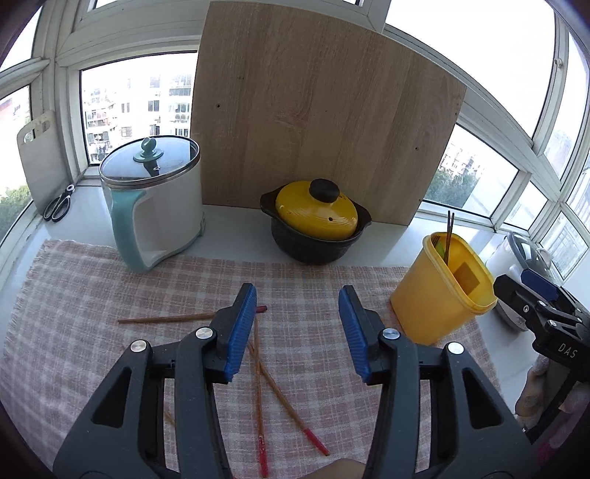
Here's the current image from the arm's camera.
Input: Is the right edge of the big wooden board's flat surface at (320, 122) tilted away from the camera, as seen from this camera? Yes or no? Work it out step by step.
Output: Normal (right, down, forward): x=0.13, y=0.65, z=-0.75
Result: Yes
